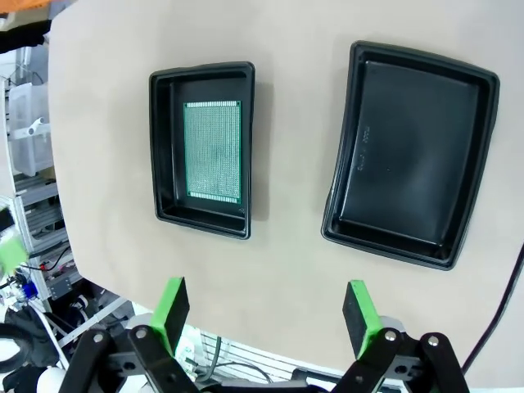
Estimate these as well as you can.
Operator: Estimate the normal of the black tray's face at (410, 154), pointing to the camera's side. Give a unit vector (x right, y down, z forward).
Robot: (-0.40, 0.26, -0.88)
